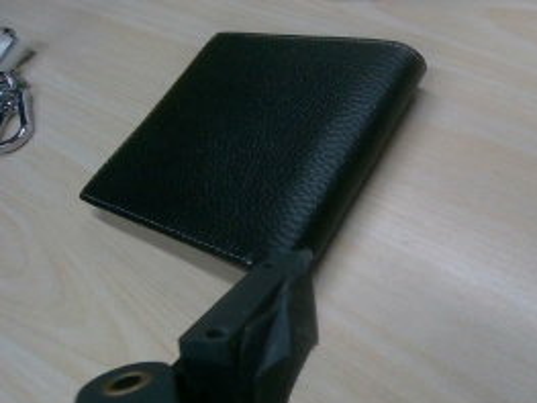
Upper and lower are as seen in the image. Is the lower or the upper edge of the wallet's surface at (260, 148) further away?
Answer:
Upper
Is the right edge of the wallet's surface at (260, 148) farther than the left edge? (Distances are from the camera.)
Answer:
No
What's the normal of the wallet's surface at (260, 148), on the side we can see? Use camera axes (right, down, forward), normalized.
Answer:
(-0.51, -0.50, -0.70)
